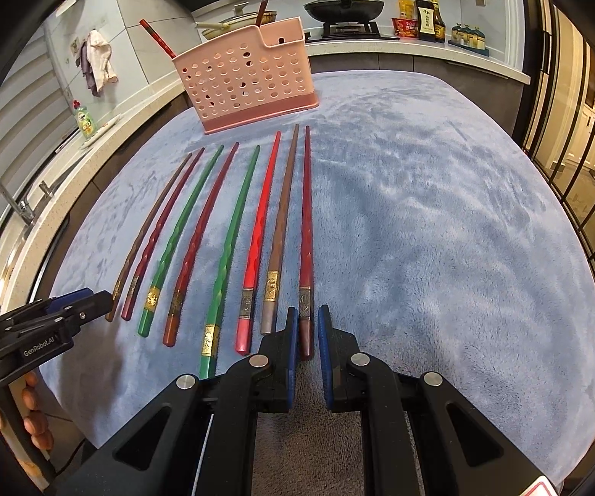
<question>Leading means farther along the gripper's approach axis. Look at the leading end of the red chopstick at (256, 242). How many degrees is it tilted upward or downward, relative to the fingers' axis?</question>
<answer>41 deg up</answer>
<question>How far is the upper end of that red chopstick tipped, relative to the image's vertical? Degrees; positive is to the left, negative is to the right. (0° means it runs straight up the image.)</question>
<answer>-10</answer>
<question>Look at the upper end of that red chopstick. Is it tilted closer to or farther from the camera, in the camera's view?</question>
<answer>Farther</answer>
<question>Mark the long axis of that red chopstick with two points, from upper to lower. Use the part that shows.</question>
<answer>(279, 131) and (241, 354)</answer>
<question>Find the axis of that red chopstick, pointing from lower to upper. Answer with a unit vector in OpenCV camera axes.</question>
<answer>x=0.03, y=-0.81, z=0.59</answer>
